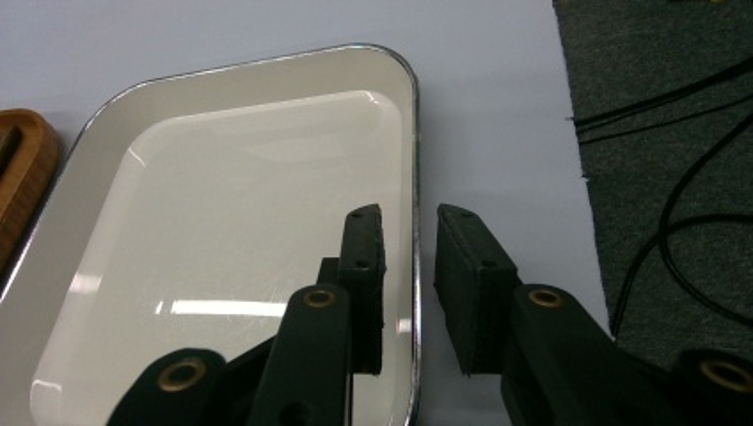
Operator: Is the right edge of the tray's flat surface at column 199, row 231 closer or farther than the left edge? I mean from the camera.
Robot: closer
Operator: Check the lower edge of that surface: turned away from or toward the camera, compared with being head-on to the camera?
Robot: toward
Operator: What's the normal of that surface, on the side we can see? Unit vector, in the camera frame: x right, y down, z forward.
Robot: x=-0.25, y=-0.42, z=-0.87
